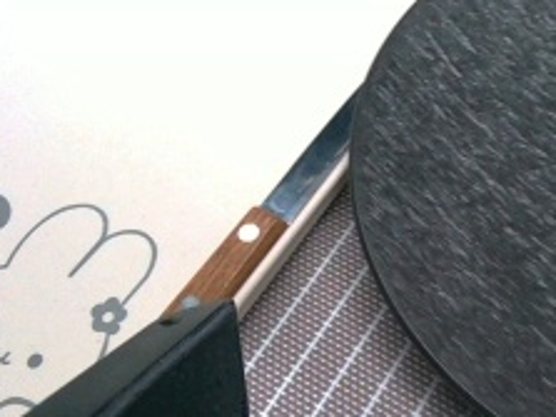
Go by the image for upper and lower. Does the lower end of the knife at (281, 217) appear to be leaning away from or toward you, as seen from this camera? Toward me
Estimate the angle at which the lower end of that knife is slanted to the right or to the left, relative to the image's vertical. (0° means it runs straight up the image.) To the left by 38°
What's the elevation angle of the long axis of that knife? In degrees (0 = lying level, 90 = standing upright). 3°
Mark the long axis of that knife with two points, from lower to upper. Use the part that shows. (191, 330) and (367, 109)
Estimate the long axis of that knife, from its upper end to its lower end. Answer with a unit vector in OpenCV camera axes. x=-0.58, y=0.75, z=-0.32
